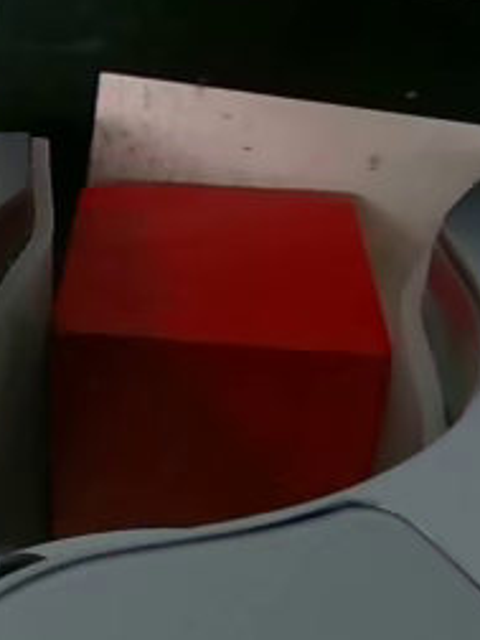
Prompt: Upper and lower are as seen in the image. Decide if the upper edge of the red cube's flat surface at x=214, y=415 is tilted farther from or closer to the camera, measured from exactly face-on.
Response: Closer.

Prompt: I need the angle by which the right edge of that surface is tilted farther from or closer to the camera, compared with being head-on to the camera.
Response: Farther by 1 degree.

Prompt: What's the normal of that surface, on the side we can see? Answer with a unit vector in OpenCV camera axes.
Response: [0.05, 0.44, -0.90]

